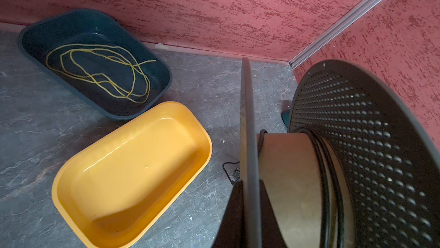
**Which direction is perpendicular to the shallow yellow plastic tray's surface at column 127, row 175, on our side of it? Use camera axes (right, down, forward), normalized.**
x=0.42, y=-0.30, z=-0.86

